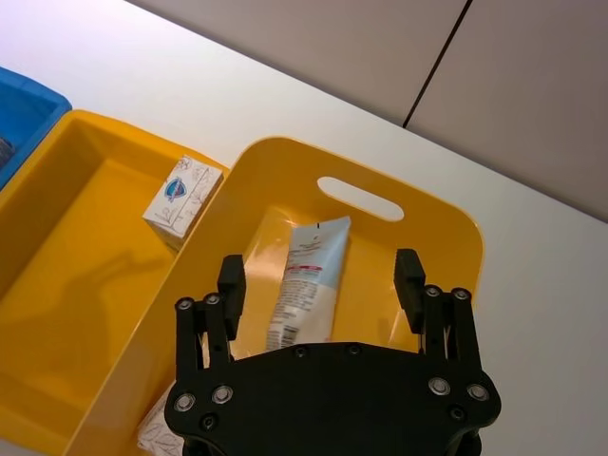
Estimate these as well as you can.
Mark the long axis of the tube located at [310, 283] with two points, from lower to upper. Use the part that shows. [289, 358] and [330, 211]
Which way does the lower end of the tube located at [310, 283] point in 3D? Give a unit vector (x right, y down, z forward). (-0.27, 0.88, -0.40)
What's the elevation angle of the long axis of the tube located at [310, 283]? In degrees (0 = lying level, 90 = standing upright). 4 degrees
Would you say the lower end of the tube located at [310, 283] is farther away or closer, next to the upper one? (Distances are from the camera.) Closer
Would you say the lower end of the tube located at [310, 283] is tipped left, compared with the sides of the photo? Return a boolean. True
